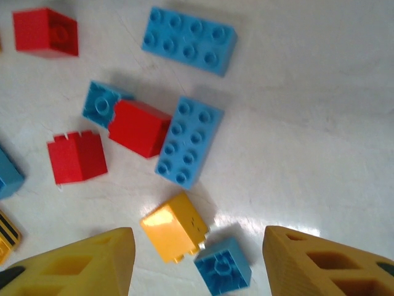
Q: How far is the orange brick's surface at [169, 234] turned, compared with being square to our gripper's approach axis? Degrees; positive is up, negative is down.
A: 18
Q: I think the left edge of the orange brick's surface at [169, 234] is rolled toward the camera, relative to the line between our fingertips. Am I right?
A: no
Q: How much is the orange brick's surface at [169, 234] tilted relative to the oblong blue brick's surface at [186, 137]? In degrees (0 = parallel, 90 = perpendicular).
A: 1°
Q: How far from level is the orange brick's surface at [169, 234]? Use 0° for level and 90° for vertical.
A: 0°
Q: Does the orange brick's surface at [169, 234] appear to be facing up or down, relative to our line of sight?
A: down
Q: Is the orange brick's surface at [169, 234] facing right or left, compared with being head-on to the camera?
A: left
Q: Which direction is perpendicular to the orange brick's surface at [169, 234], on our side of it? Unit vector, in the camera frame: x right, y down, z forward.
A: (-0.30, 0.13, -0.94)
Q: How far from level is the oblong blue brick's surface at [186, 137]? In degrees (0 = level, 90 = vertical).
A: 2°
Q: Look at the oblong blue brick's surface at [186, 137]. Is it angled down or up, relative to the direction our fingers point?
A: up
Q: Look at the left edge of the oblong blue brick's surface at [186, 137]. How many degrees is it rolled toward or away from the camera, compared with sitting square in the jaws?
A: 17° away from the camera
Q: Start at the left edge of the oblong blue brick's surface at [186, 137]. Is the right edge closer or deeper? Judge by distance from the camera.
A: closer
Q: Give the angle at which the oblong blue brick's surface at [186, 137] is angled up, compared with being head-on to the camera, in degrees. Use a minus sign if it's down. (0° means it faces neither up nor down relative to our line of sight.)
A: -6
